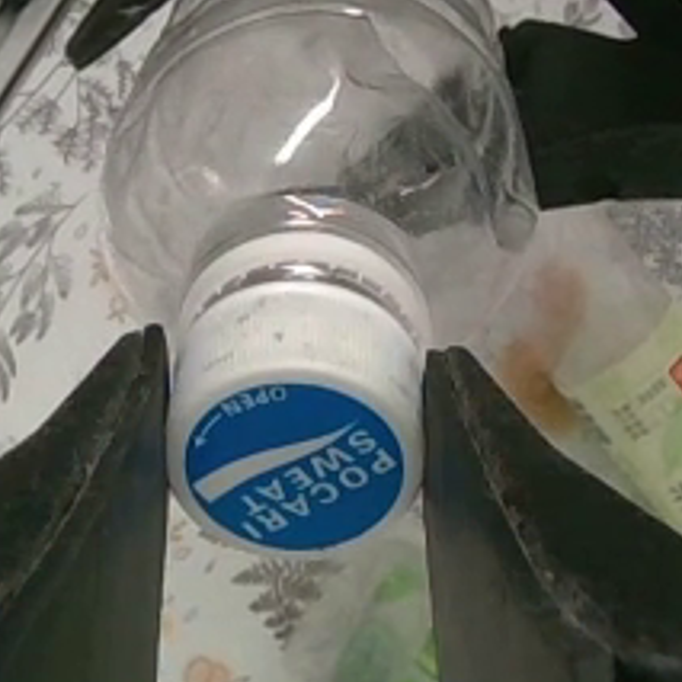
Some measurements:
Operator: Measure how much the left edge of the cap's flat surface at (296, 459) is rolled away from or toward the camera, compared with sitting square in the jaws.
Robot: Away by 1 degree
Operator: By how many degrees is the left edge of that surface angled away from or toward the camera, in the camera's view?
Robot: Away by 3 degrees
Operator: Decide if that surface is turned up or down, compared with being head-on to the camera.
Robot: Down
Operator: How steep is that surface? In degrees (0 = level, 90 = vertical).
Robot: 53 degrees
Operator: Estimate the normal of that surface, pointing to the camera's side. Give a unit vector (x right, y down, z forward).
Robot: [-0.01, 0.57, -0.82]
